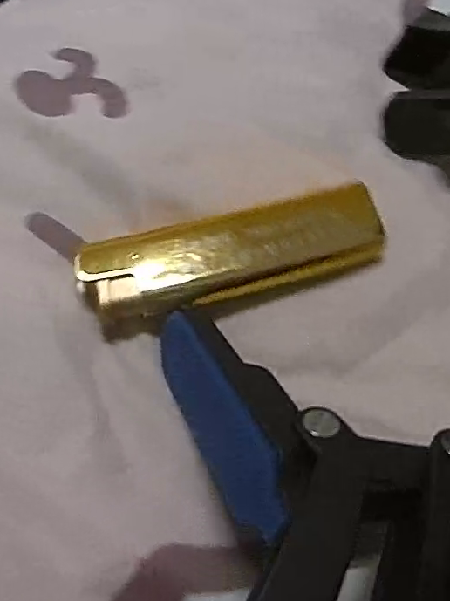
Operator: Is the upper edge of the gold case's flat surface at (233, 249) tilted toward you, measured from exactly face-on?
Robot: no
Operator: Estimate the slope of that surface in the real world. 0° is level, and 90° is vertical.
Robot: 5°
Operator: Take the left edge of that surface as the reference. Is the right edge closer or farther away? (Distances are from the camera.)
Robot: farther away
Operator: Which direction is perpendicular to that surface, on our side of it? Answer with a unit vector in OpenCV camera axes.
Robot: x=0.18, y=-0.30, z=-0.94
